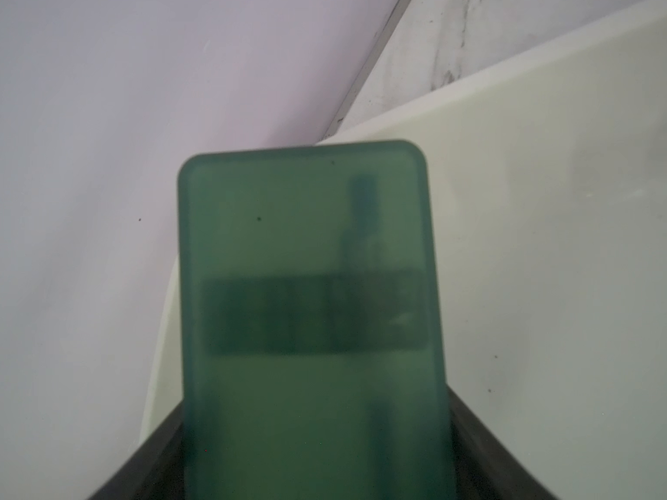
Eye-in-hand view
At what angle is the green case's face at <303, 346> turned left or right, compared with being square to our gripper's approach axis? left by 2°
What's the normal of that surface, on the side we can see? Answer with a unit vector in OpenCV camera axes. x=0.03, y=0.01, z=-1.00
